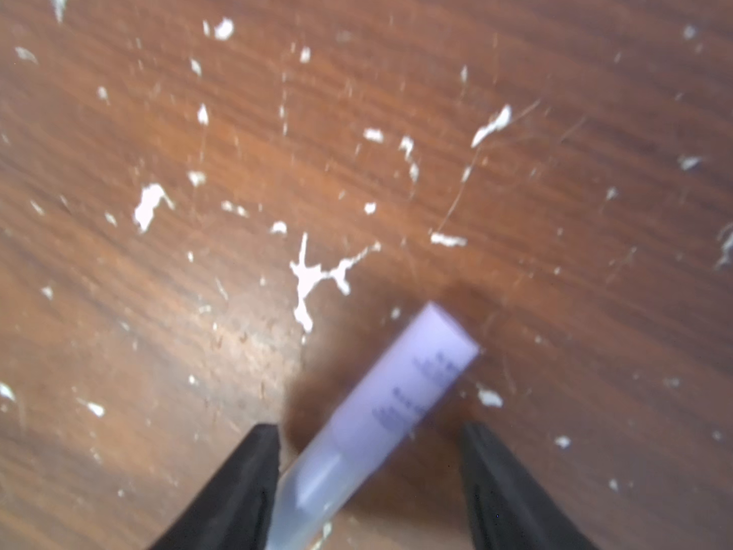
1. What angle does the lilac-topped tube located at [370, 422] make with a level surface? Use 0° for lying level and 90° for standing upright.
7°.
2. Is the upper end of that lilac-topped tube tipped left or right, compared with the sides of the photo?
Right.
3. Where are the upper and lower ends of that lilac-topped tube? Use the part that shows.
[455, 321] and [266, 547]
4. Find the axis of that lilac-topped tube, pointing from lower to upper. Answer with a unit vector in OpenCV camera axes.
(0.67, -0.74, -0.01)
